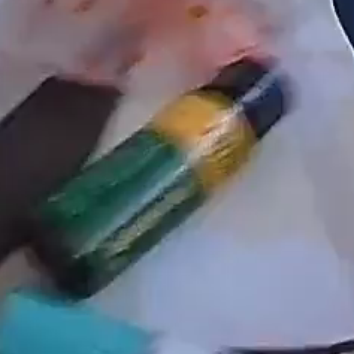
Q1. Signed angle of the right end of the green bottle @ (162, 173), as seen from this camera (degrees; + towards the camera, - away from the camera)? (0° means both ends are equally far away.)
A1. -27

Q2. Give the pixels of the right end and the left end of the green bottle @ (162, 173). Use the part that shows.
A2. (276, 69) and (42, 269)

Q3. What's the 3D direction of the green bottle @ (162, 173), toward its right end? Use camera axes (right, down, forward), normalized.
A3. (0.66, -0.60, 0.45)

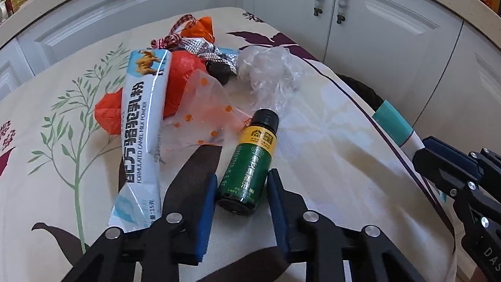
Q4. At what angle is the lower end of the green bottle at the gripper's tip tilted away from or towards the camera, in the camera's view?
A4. Towards by 34 degrees.

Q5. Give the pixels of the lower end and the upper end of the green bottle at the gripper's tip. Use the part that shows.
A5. (233, 212) and (268, 109)

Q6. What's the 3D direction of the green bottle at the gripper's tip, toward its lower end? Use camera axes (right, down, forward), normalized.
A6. (-0.28, 0.75, -0.60)

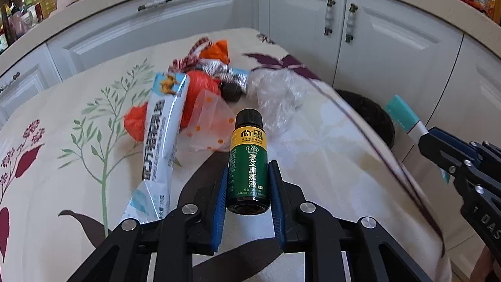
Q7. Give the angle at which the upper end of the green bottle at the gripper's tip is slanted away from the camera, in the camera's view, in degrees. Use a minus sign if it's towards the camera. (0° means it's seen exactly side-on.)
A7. 33

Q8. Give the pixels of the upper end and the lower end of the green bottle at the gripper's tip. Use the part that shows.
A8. (248, 108) and (247, 215)

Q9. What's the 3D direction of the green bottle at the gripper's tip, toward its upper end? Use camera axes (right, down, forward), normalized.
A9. (0.00, -0.80, 0.60)

